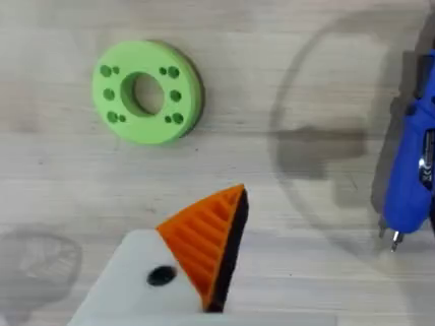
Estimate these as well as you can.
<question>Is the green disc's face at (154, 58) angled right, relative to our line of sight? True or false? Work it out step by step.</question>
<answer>Normal (right, down, forward): (-0.32, 0.25, -0.91)
Result: false</answer>
